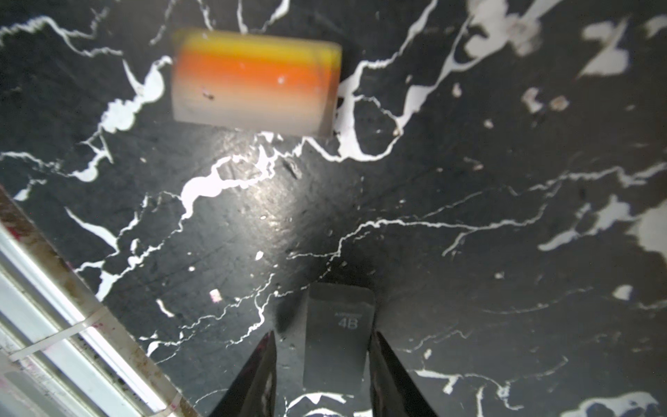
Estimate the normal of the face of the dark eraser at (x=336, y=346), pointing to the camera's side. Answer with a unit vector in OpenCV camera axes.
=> x=-0.03, y=0.30, z=-0.95
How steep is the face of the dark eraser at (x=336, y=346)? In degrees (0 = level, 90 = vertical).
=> 2 deg
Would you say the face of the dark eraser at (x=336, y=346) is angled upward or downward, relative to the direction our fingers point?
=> Up
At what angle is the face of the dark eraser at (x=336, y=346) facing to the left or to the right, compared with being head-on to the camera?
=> 3 deg left
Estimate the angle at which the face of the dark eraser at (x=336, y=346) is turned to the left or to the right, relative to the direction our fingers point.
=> 3 deg left
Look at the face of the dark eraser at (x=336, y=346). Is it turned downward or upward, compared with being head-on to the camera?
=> Down
